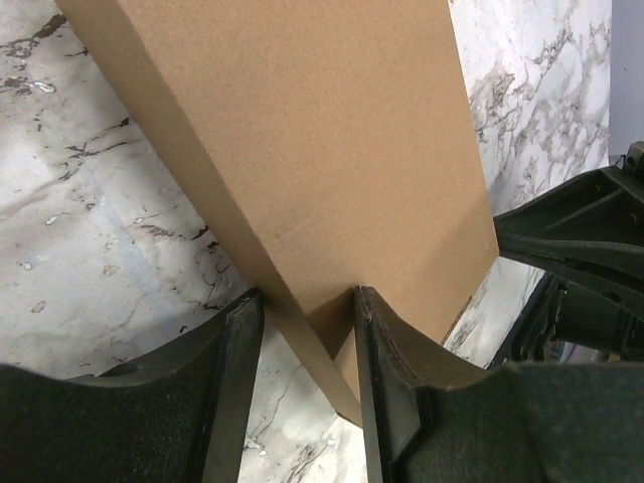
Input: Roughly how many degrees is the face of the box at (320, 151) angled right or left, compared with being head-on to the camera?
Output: 43° right
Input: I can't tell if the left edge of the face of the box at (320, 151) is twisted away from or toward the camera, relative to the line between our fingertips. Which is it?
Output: toward
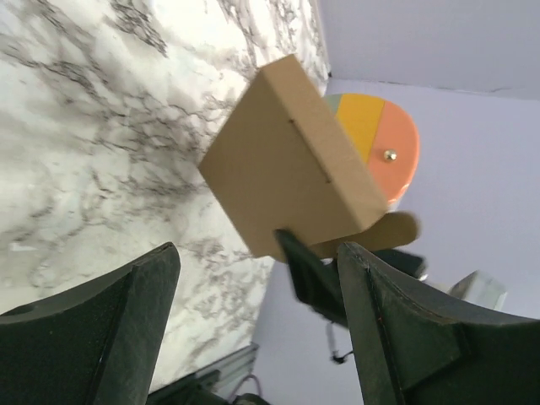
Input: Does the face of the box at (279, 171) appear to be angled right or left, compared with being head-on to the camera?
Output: left
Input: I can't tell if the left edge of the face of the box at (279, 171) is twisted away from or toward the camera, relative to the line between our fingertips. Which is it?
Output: away
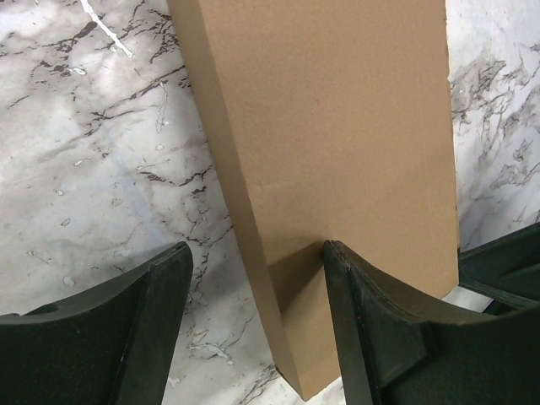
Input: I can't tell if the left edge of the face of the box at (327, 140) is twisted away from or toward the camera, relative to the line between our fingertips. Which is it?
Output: toward
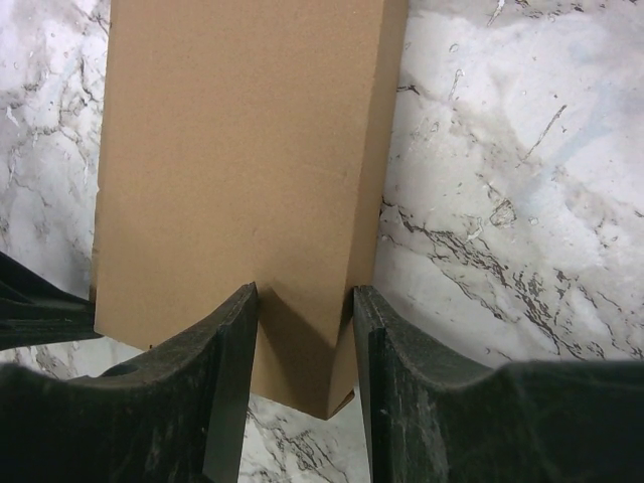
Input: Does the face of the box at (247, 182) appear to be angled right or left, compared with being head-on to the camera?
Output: left
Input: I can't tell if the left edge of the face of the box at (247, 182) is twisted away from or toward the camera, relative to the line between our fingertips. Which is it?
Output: away
